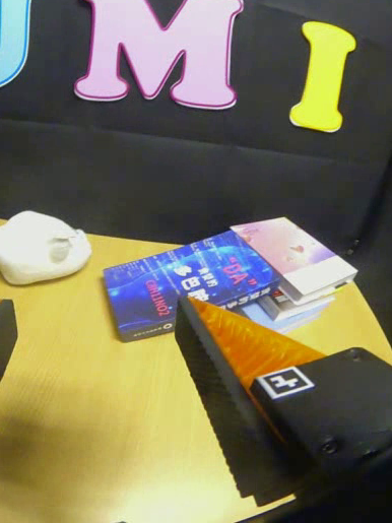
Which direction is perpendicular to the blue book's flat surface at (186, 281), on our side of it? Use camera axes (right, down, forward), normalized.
x=-0.07, y=-0.72, z=-0.69
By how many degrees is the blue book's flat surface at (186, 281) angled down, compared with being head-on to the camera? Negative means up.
-43
